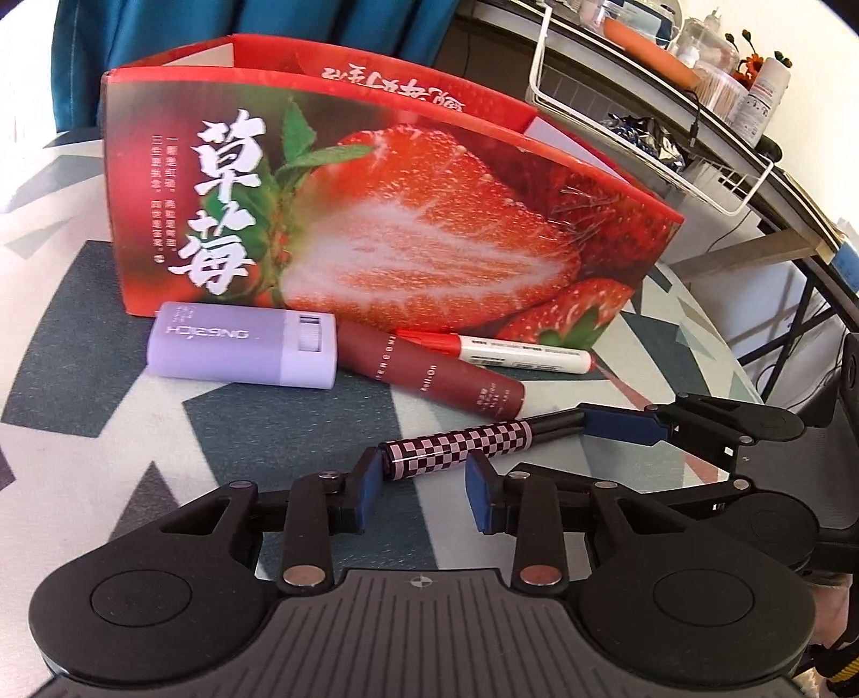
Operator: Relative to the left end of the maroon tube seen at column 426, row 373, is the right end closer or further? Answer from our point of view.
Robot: further
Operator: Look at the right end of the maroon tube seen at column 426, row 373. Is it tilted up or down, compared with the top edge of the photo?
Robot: down
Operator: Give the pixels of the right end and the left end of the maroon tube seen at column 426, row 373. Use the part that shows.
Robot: column 522, row 409 and column 330, row 337
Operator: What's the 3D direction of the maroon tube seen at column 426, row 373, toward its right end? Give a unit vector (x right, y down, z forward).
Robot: x=0.93, y=0.36, z=0.12
